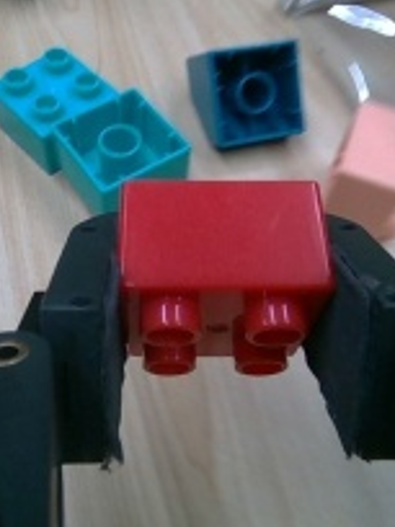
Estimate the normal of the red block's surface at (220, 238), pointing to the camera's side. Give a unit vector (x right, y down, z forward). x=0.04, y=-0.46, z=-0.89
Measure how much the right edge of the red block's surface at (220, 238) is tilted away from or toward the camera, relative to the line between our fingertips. 1° toward the camera
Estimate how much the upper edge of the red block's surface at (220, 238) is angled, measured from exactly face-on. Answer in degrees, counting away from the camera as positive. 30
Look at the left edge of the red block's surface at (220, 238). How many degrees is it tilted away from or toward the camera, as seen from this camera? 5° toward the camera
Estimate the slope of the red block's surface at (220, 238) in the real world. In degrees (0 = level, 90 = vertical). 4°
